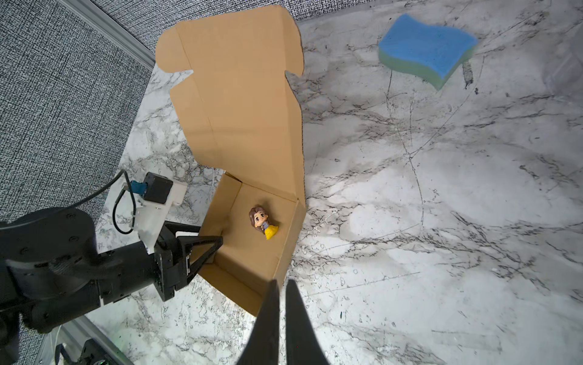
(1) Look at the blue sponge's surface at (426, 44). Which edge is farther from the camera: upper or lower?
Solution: the upper edge
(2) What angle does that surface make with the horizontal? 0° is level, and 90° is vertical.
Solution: 4°
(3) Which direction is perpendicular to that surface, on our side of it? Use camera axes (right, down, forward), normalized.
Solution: x=-0.42, y=-0.19, z=-0.89
